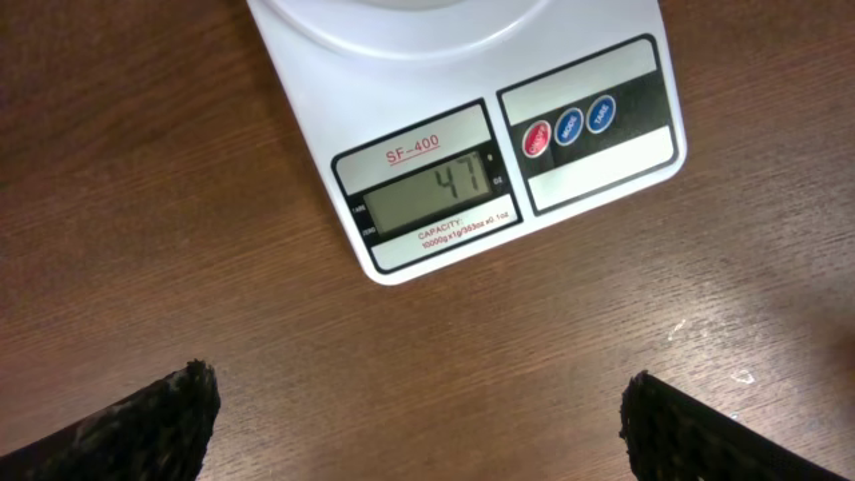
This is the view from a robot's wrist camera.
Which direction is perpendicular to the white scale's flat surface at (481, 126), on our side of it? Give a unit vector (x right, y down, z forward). x=0.07, y=0.26, z=-0.96
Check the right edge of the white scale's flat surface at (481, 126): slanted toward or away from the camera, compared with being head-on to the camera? away
